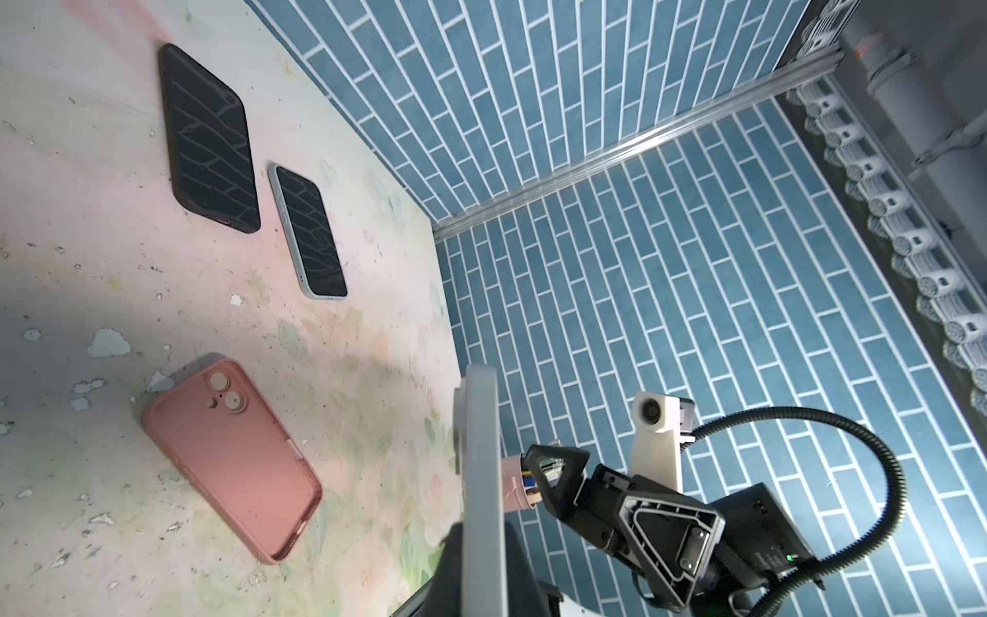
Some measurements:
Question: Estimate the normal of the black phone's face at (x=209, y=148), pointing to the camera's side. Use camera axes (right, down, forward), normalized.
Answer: (0.94, -0.27, -0.21)

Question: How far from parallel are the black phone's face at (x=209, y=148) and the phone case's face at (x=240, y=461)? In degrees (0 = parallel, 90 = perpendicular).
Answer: 1 degree

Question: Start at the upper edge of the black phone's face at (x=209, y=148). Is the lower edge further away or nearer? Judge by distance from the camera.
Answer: Nearer

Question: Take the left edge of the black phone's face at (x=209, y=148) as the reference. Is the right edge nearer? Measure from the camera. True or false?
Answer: False

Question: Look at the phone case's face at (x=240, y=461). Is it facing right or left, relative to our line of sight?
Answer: Right

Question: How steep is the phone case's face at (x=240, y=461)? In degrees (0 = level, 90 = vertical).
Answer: 1 degree

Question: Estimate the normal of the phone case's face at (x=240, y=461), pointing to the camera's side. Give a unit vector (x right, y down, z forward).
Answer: (0.94, -0.29, -0.19)

